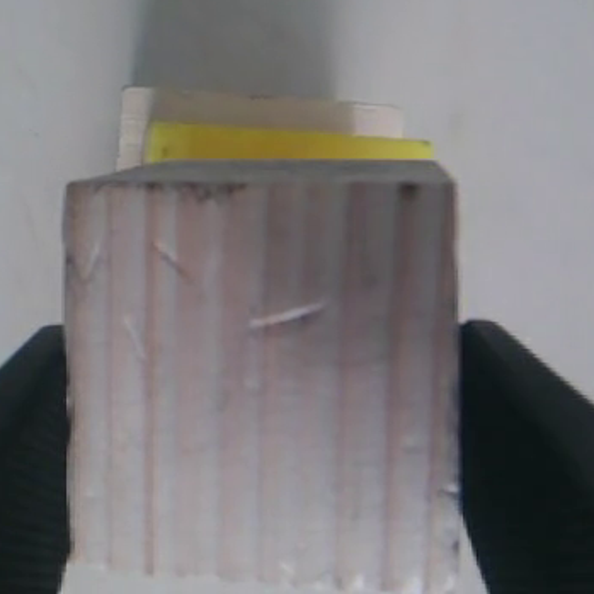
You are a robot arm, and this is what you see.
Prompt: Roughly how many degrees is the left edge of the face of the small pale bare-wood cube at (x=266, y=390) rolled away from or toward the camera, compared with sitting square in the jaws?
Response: away from the camera by 8°

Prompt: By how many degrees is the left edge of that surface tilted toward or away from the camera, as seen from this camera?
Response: away from the camera by 6°

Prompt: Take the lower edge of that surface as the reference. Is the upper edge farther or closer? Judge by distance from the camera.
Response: closer

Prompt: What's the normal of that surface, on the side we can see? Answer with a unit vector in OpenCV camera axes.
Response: [-0.07, 0.17, -0.98]

